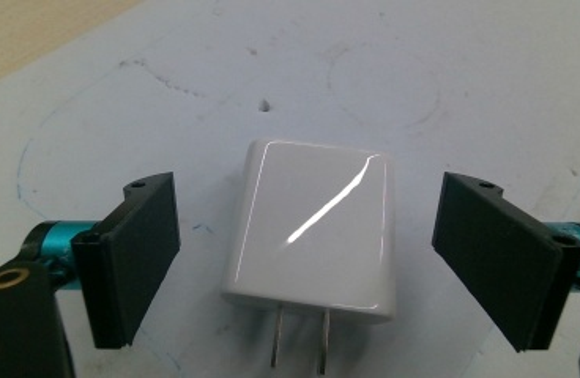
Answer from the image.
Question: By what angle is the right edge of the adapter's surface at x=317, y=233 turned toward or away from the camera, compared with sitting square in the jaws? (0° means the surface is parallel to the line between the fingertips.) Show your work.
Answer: Normal (right, down, forward): [0.04, -0.43, -0.90]
Line between the fingertips: [1.00, 0.00, 0.04]
Result: 0 degrees.

